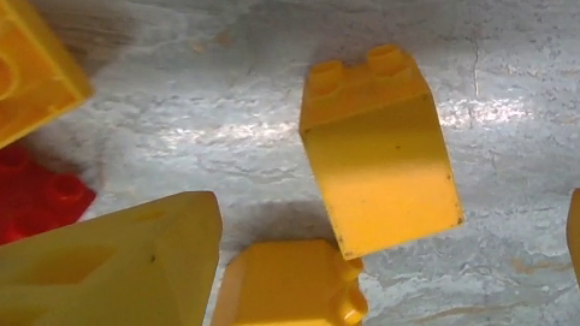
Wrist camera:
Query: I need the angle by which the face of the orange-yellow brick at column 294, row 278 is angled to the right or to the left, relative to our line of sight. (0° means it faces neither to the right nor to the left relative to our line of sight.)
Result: left by 7 degrees
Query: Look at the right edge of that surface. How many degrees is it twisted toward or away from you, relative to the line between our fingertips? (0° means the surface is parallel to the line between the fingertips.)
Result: away by 1 degree
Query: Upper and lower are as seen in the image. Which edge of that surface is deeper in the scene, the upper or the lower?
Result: upper
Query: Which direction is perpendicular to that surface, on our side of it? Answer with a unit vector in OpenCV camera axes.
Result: [-0.07, -0.86, -0.51]
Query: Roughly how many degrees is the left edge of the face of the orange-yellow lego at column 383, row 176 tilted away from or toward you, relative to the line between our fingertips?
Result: toward by 5 degrees
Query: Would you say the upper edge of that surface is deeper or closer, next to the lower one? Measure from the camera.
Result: closer
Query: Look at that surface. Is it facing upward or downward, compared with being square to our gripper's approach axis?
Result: up
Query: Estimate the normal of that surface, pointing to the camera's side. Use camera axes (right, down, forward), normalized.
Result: [-0.11, 0.51, -0.86]
